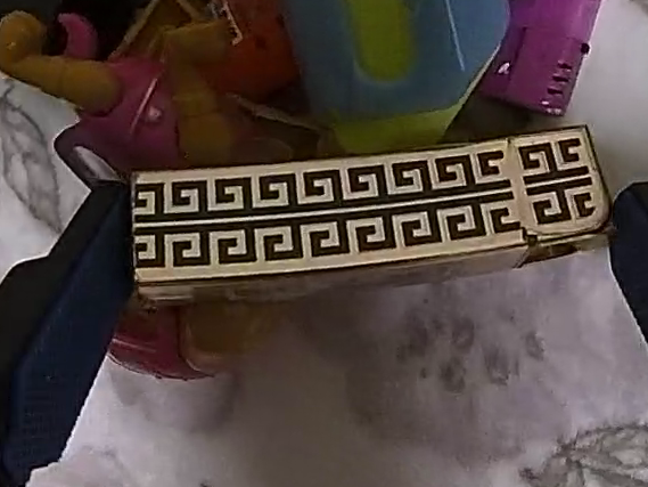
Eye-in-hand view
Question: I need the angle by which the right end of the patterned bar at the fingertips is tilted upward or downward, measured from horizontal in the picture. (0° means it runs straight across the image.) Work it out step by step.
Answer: Ends: right (608, 186); left (132, 242)
Result: Up by 7°

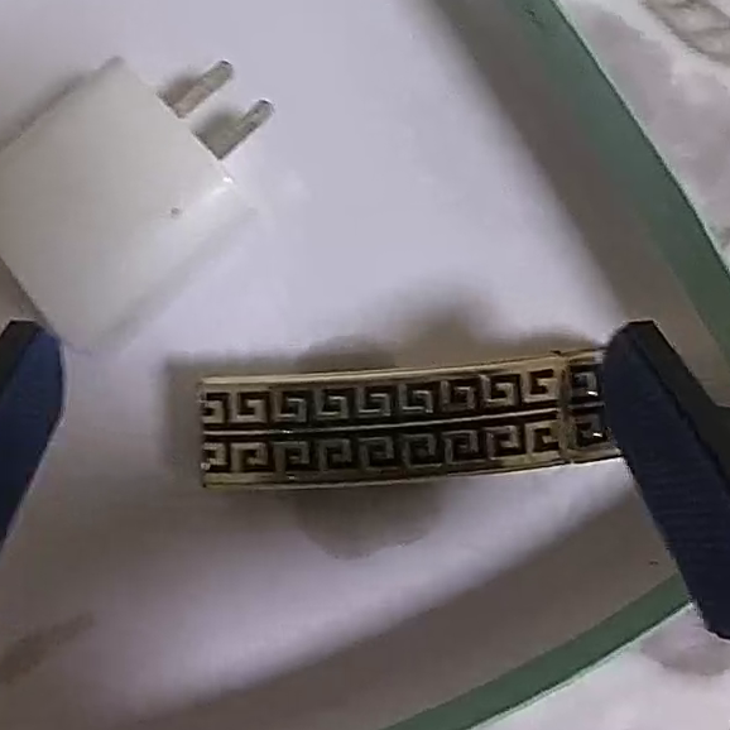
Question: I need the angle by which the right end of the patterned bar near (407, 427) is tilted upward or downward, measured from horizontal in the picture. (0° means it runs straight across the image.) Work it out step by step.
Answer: Ends: right (612, 401); left (200, 438)
Result: Up by 5°

